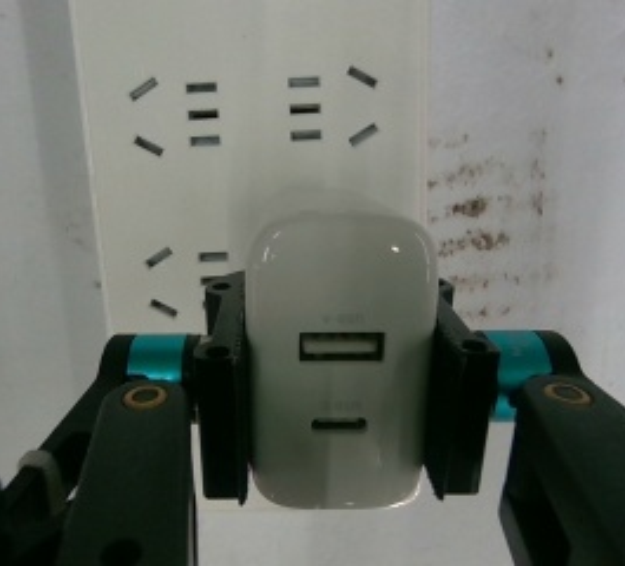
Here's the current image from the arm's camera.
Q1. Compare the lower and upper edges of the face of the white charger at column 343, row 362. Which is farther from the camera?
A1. lower

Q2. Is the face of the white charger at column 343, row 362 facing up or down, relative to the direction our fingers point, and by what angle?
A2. up by 6 degrees

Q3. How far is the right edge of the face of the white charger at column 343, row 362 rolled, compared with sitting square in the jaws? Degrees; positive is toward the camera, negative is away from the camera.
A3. 1

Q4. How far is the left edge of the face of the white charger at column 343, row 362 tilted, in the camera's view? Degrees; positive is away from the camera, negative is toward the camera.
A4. -8

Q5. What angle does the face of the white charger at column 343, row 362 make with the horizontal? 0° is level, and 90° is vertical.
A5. 1 degree

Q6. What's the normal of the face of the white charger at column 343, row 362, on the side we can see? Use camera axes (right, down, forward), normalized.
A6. (0.07, 0.20, -0.98)

